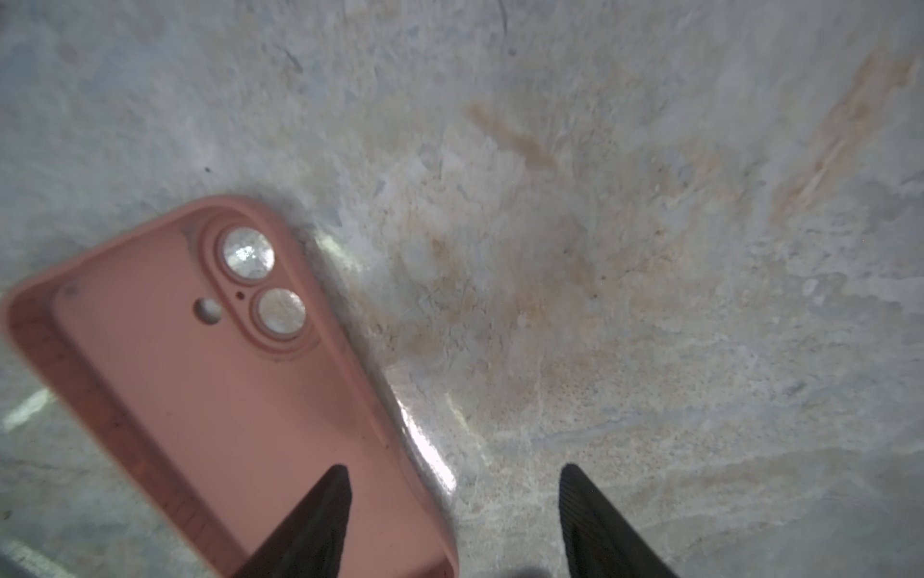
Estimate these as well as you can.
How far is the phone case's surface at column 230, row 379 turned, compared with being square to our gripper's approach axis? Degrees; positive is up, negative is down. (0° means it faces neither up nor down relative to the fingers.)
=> 9
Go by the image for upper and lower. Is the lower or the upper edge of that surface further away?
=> Lower.
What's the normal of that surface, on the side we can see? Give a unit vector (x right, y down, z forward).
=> x=0.13, y=0.28, z=-0.95
